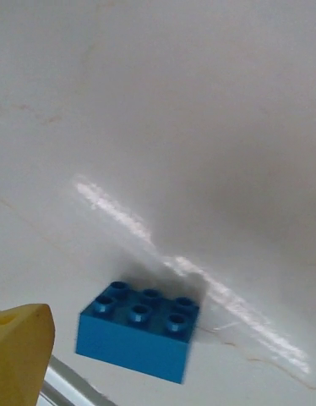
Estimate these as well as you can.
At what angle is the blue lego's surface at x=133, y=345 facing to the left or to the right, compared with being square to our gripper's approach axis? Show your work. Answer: Normal (right, down, forward): x=-0.26, y=0.14, z=-0.96
Fingers: x=0.08, y=-0.45, z=0.89
Result: 11 degrees left
